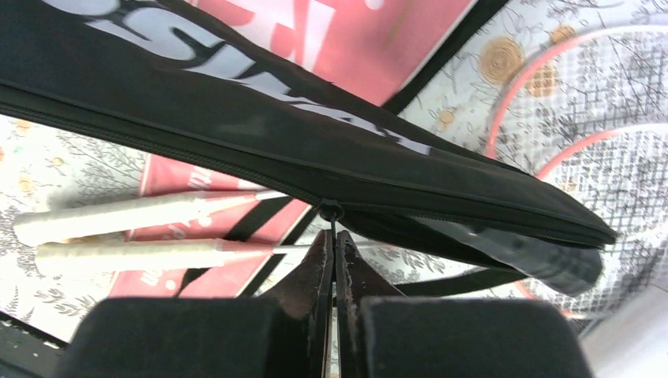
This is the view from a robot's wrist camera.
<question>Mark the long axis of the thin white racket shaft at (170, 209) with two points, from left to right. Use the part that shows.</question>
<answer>(14, 233) and (284, 191)</answer>
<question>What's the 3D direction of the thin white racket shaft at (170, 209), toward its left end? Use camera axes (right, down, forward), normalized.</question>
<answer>x=-0.99, y=0.15, z=-0.03</answer>
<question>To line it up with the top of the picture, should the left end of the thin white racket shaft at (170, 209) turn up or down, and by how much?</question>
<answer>Turn it up by 9°.</answer>
